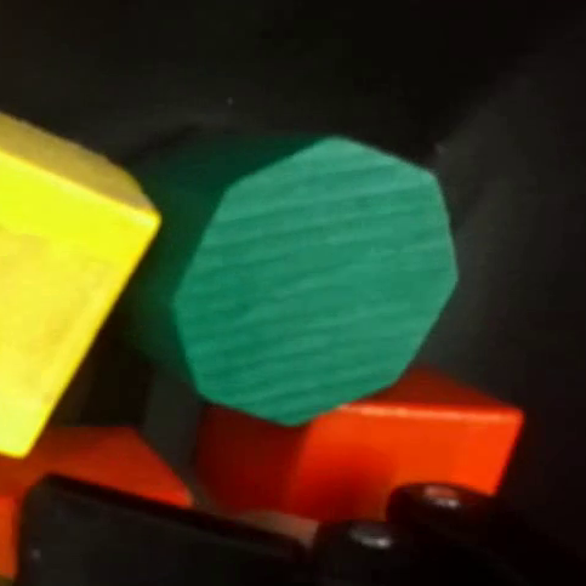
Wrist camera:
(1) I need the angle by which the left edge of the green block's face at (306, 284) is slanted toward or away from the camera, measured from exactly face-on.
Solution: Toward by 29°.
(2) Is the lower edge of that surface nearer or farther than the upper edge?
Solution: Farther.
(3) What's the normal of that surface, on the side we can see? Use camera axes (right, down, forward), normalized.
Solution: [0.45, 0.30, -0.84]
